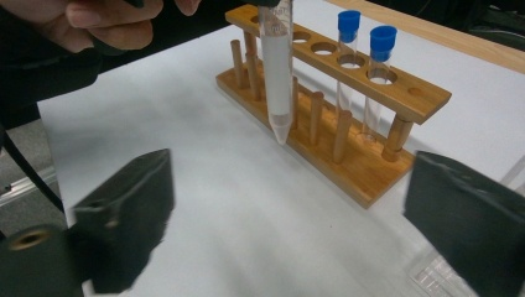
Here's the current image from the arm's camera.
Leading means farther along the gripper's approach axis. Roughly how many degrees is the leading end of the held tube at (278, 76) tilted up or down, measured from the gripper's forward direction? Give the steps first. Ends: lower (281, 144); upper (275, 0)
Axis, upper to lower (right, down, forward): (0.08, 0.68, 0.73)
Fingers: (-0.01, -0.31, 0.95)
Result: down by 61 degrees
